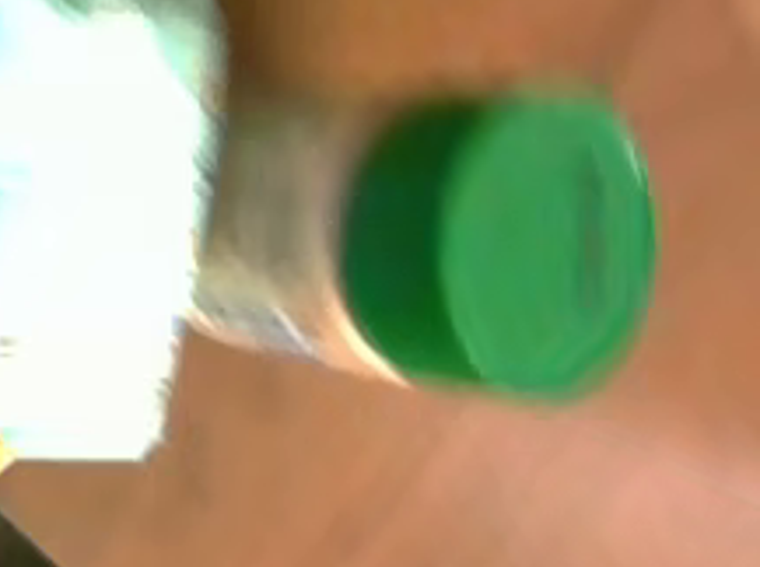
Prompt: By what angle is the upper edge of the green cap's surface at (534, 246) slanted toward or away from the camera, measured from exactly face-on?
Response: Toward the camera by 4°

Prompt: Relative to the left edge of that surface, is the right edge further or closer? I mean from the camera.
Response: Further

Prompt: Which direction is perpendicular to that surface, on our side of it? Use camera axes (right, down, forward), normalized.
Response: x=0.76, y=0.07, z=-0.65

